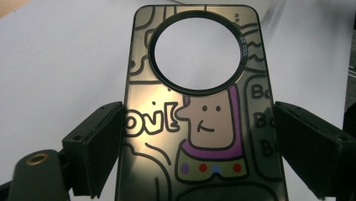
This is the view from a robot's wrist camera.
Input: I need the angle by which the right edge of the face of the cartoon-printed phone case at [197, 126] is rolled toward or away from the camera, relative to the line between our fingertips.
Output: 1 degree toward
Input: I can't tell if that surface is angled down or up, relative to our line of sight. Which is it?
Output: Up
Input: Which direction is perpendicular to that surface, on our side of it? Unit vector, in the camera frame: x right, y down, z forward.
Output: (-0.03, -0.35, -0.94)
